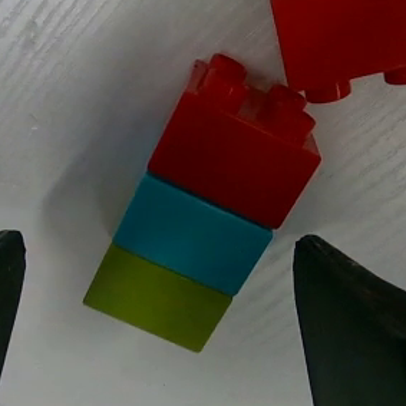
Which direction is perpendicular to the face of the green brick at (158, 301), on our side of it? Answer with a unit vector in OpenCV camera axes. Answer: [-0.06, 0.45, -0.89]
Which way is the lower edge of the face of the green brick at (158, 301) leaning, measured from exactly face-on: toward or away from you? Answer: away
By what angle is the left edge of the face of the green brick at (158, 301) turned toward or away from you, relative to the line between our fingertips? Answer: away by 6 deg
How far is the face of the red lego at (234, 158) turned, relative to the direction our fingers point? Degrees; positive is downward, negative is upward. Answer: -28
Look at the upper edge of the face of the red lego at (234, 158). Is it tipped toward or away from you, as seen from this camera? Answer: toward
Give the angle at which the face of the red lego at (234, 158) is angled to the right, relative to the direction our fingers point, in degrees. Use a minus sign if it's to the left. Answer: -7
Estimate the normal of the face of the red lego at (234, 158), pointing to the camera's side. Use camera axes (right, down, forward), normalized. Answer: [-0.07, 0.42, -0.90]
